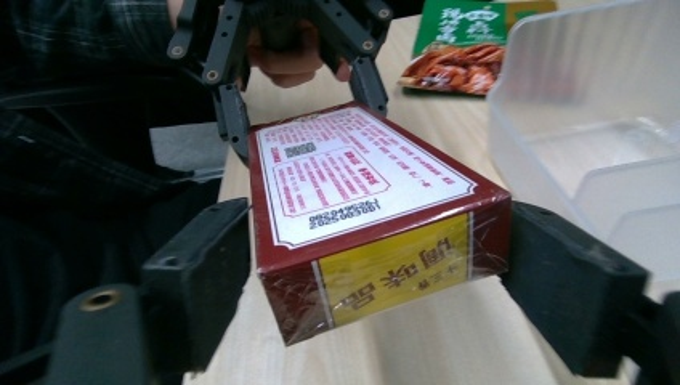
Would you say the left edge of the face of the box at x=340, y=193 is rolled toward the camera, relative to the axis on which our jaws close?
no
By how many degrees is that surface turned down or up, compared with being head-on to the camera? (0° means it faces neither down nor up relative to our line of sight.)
up by 58 degrees
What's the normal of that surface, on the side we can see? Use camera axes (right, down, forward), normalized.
(-0.15, -0.84, -0.52)
